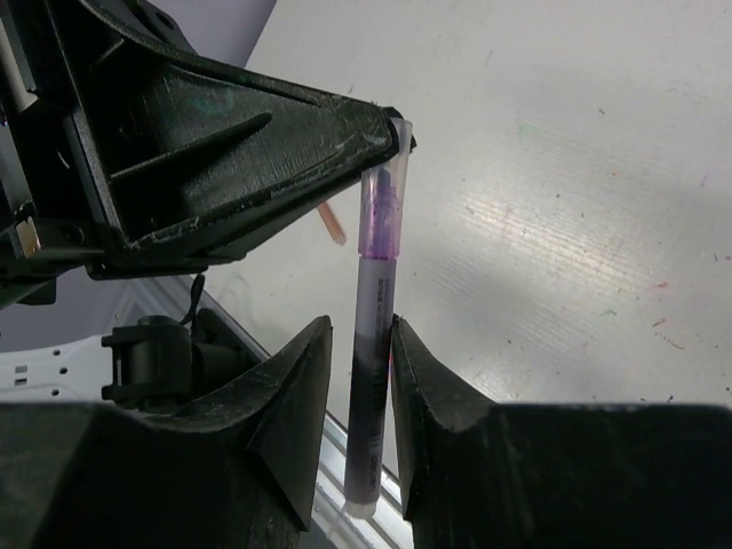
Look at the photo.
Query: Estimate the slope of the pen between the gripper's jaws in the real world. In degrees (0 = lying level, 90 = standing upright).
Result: 14 deg.
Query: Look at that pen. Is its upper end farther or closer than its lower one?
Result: Closer.
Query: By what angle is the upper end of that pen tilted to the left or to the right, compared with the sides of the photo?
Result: 4 deg to the right.
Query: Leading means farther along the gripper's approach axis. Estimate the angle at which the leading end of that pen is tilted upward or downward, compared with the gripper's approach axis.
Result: 46 deg upward.
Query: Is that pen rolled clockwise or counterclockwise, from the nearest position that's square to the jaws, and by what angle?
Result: 6 deg clockwise.
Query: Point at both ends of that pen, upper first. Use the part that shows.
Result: 389,118 and 359,517
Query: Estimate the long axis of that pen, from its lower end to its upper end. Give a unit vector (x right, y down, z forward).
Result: x=0.07, y=-0.99, z=-0.12
